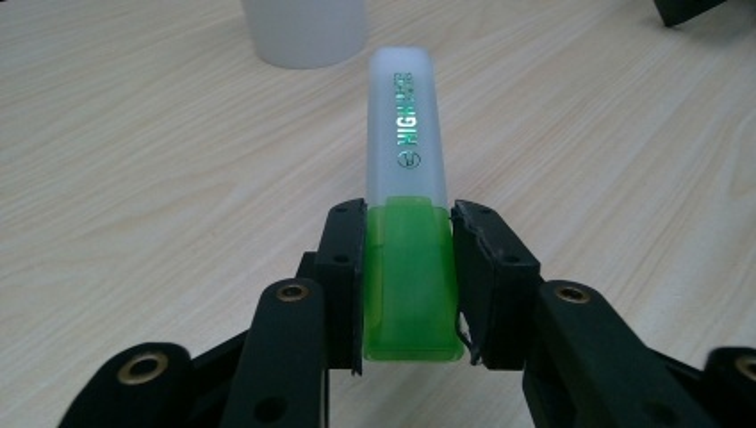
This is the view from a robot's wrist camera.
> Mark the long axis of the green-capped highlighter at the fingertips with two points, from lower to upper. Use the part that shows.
(414, 361) and (404, 47)
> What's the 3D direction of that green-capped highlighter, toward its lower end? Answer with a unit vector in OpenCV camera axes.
x=-0.02, y=0.85, z=-0.52
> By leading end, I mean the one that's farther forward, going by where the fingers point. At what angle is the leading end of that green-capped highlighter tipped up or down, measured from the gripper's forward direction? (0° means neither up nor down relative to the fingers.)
up by 41 deg
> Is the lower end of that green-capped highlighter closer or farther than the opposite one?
closer
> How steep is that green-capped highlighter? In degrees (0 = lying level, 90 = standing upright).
8 deg
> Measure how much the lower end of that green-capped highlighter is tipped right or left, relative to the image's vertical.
right by 2 deg
